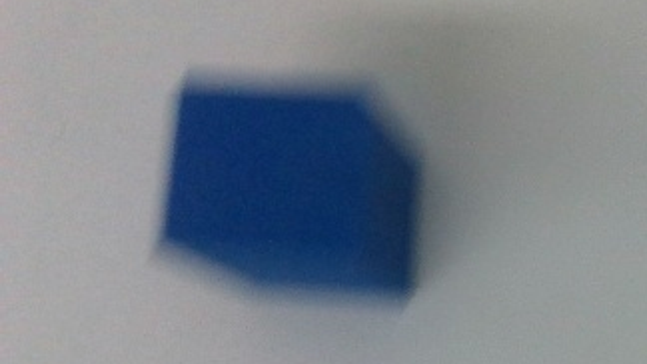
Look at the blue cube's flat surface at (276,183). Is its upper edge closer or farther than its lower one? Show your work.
Normal (right, down, forward): [-0.32, -0.29, -0.90]
Result: farther
